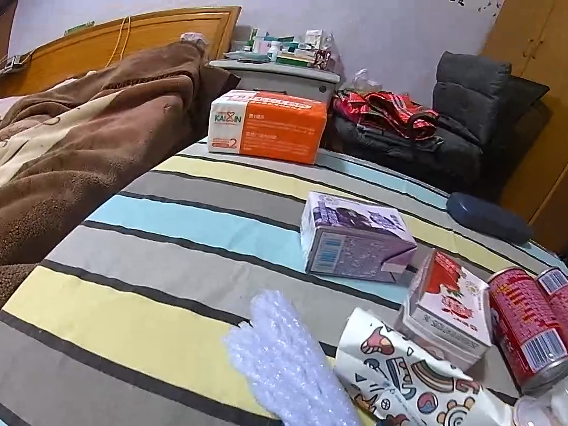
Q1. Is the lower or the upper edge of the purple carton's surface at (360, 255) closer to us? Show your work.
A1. Normal (right, down, forward): [0.06, 0.45, -0.89]
Result: Upper.

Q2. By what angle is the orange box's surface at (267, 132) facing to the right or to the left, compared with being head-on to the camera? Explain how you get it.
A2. Normal (right, down, forward): [-0.10, 0.49, -0.87]
Result: 9 degrees left.

